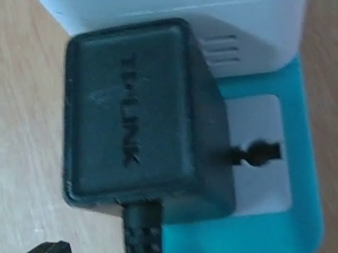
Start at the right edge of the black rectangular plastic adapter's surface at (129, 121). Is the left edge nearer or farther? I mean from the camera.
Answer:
farther
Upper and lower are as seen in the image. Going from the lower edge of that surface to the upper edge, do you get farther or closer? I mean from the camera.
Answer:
farther
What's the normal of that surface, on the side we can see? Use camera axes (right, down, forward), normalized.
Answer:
(-0.25, -0.26, -0.93)
